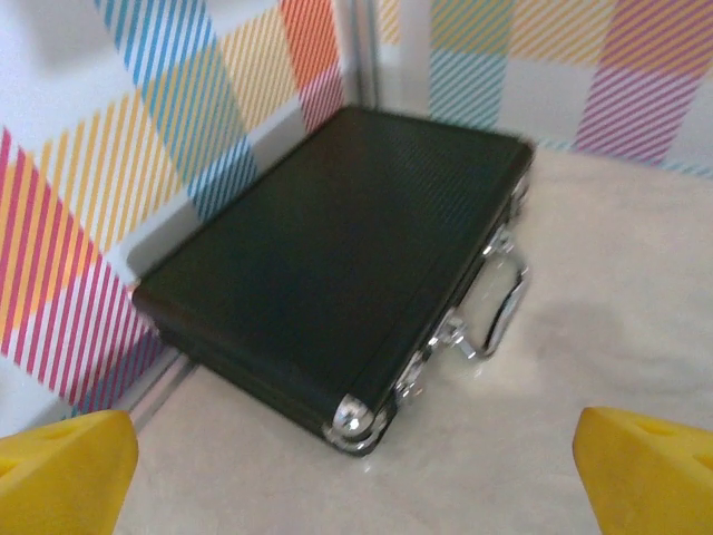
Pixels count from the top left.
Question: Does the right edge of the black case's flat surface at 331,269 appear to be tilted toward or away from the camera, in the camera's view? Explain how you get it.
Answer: Normal (right, down, forward): x=-0.11, y=-0.68, z=-0.73
Result: toward

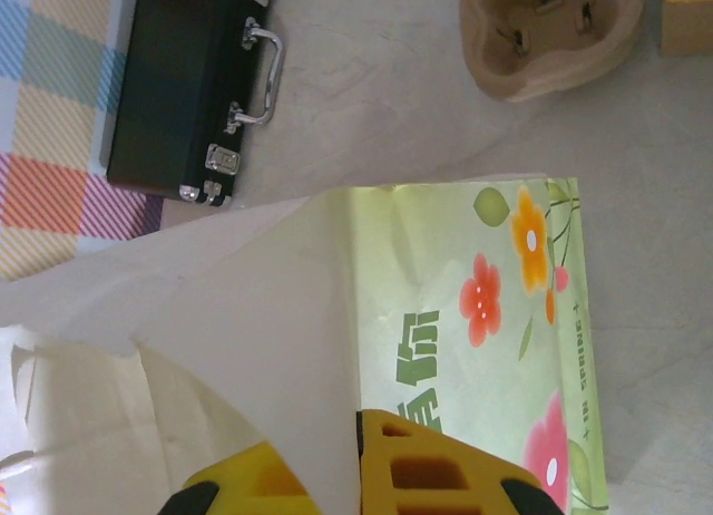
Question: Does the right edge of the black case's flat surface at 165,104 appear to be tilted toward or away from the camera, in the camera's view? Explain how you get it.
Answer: Normal (right, down, forward): x=-0.56, y=-0.10, z=-0.82
Result: toward

